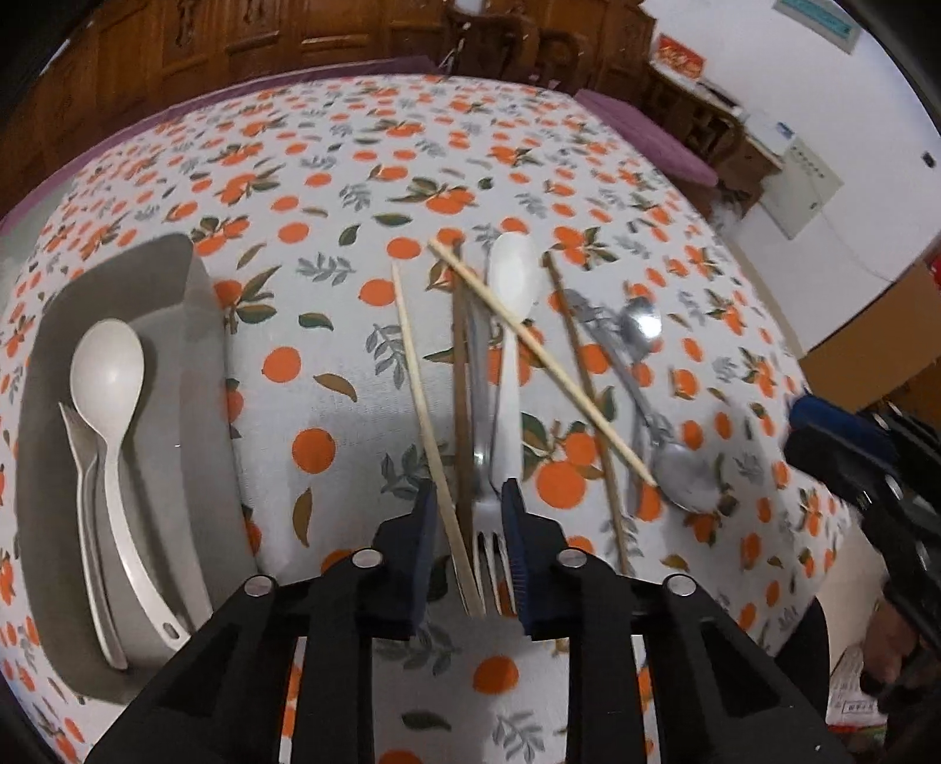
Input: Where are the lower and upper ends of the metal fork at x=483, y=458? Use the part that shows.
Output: x=490, y=615 and x=474, y=300
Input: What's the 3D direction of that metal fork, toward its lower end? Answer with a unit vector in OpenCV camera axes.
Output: x=0.04, y=0.88, z=-0.48
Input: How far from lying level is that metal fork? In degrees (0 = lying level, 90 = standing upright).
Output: 2°.
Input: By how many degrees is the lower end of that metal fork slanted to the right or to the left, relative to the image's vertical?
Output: 3° to the right.
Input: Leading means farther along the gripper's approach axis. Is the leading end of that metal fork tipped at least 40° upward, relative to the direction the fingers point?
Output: Yes.
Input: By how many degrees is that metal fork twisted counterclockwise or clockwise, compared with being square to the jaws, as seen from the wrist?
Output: 3° counterclockwise.
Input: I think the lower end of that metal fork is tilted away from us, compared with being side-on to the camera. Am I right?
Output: No.
